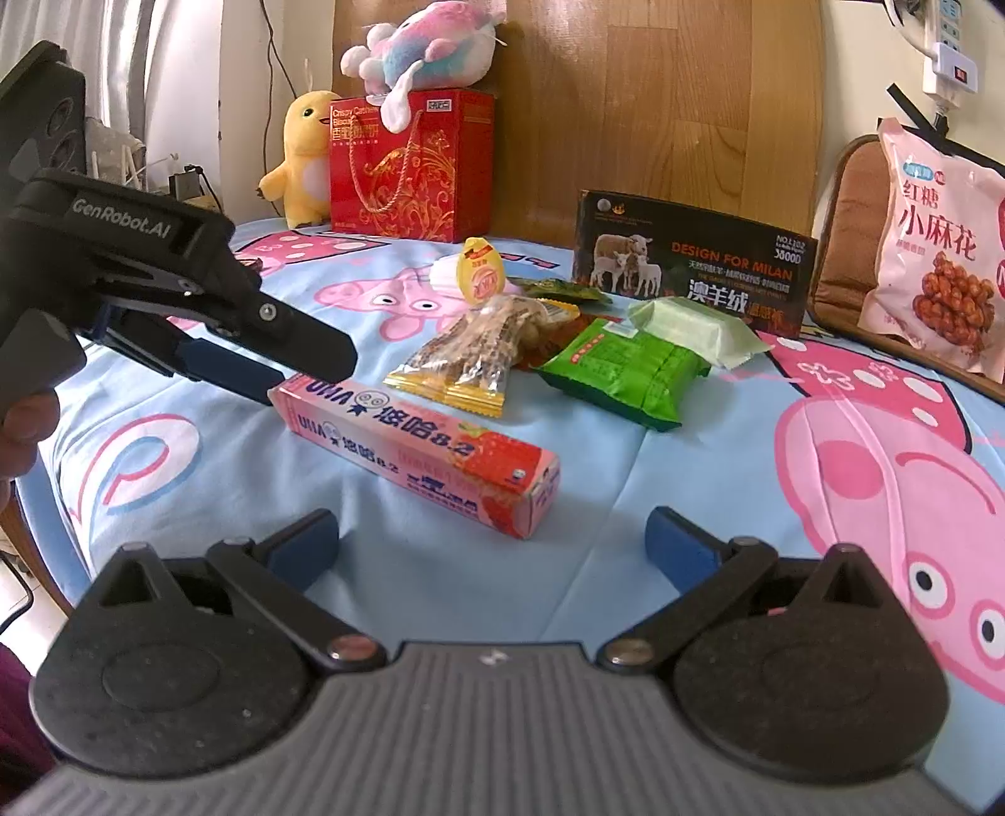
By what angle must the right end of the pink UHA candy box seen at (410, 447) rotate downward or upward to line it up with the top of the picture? turn it upward by 23°
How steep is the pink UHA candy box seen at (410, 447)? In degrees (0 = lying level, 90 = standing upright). 1°
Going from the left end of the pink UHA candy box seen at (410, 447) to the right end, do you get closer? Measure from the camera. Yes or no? yes
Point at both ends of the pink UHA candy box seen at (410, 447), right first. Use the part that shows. (552, 503) and (271, 386)
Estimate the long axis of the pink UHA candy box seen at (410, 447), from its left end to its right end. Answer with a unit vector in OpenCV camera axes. [0.87, 0.28, -0.41]
